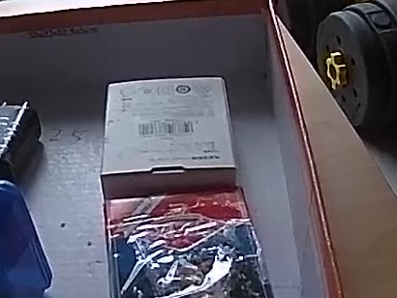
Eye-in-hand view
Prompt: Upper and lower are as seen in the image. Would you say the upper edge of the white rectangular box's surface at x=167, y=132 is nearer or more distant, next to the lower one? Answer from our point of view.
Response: more distant

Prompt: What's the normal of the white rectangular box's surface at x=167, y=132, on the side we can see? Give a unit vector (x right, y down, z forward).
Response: (-0.03, -0.80, -0.60)

